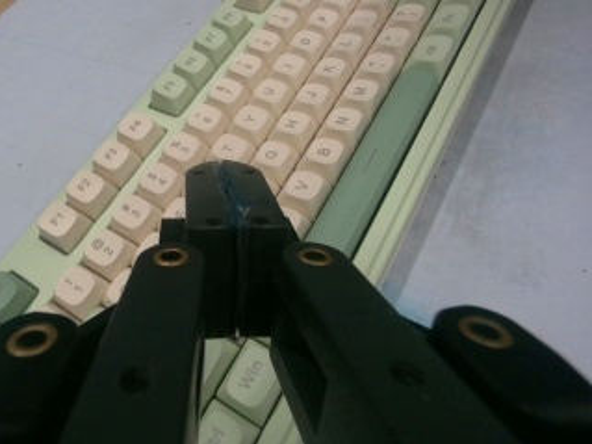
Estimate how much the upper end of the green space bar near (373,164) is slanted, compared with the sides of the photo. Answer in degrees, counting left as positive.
-28
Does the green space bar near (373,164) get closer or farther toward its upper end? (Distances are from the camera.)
farther
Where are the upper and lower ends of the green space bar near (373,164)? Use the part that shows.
(426,65) and (327,250)
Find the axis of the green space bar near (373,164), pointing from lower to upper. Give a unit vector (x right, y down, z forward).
x=0.45, y=-0.78, z=0.44
